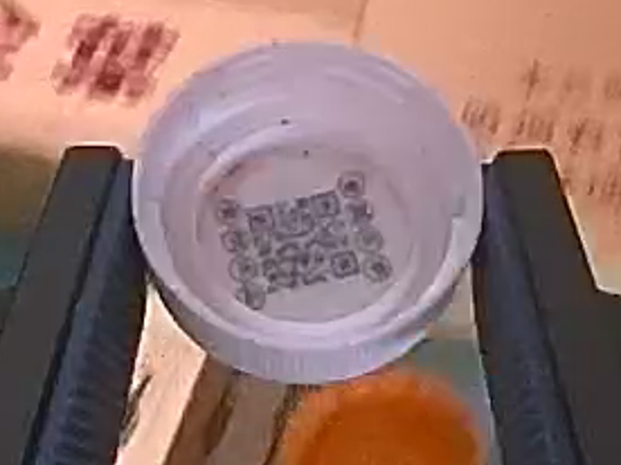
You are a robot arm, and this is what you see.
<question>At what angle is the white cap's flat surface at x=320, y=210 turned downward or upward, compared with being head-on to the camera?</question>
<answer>8 deg upward</answer>
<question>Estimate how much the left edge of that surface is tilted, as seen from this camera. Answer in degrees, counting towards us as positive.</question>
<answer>-5</answer>
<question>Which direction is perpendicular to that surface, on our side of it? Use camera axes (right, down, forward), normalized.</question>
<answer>[-0.10, -0.12, -0.99]</answer>
